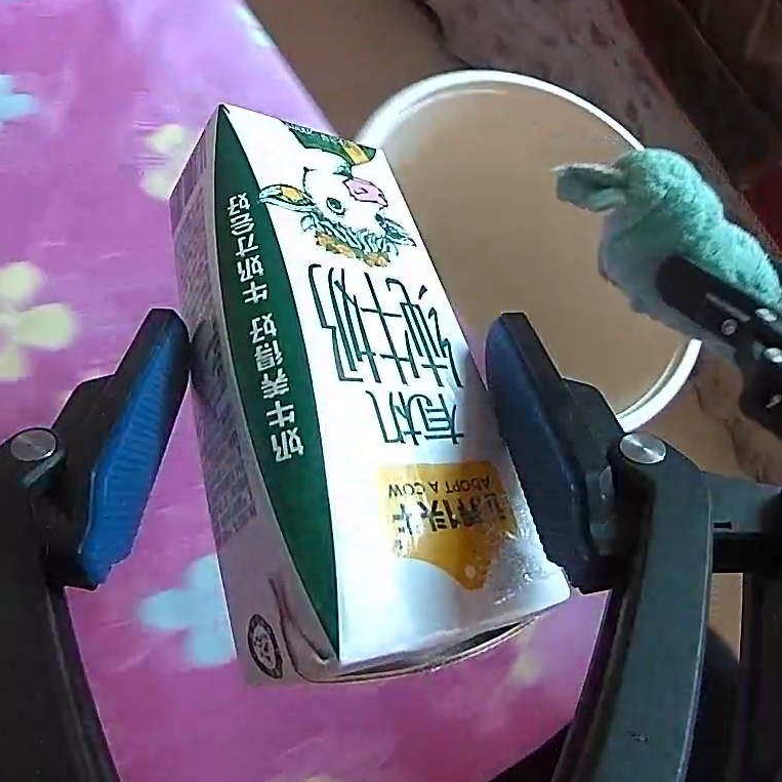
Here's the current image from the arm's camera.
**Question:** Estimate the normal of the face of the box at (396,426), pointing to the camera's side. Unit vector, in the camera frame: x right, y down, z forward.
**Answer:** x=0.49, y=-0.34, z=-0.80

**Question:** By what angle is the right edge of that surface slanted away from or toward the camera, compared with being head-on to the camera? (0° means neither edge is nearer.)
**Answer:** Away by 32 deg

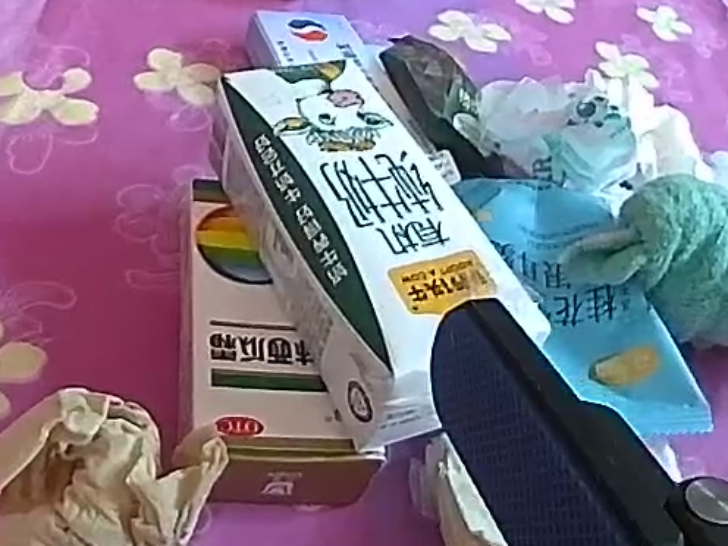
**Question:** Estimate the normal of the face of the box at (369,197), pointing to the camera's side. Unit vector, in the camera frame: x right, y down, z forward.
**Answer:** x=0.23, y=-0.67, z=-0.70

